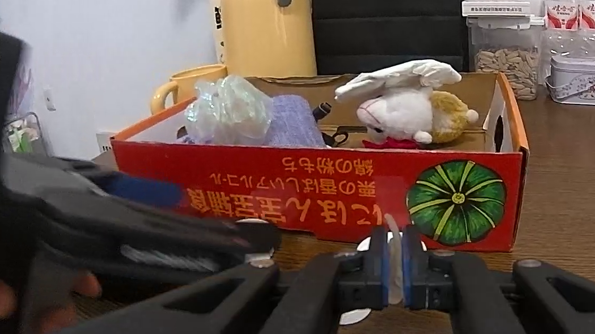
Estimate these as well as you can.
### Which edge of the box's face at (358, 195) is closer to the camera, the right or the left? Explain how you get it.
Normal (right, down, forward): [-0.40, 0.45, -0.80]
Result: The right edge.

